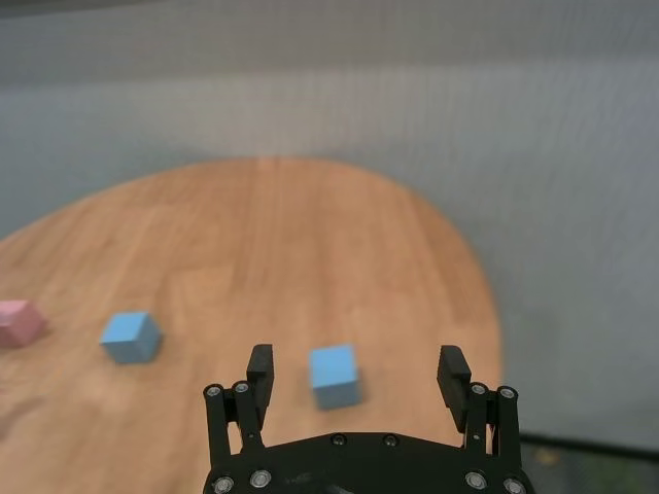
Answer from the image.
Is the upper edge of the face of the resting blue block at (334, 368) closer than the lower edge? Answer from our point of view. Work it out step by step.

Normal (right, down, forward): (-0.12, -0.76, -0.63)
Result: No

